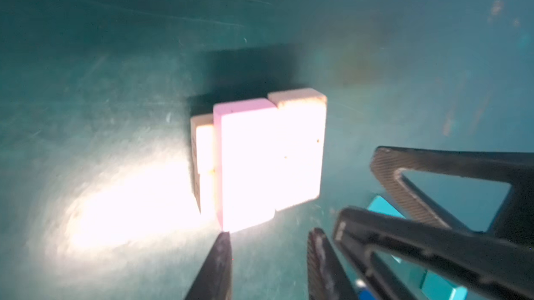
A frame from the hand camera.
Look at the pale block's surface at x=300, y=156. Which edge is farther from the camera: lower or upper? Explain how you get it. Normal (right, down, forward): (0.42, 0.45, -0.79)
Result: Lower
